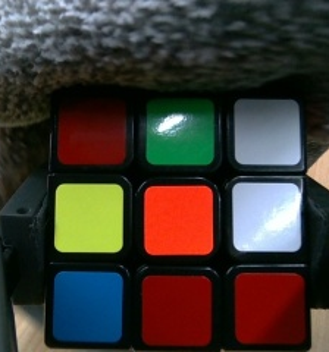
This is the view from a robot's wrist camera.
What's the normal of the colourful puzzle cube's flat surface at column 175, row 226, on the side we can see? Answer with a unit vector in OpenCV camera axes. [0.04, -0.07, -1.00]
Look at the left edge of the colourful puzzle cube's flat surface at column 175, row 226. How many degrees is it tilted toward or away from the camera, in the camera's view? 4 degrees toward
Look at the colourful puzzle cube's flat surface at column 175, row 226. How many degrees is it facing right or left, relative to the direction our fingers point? 4 degrees left
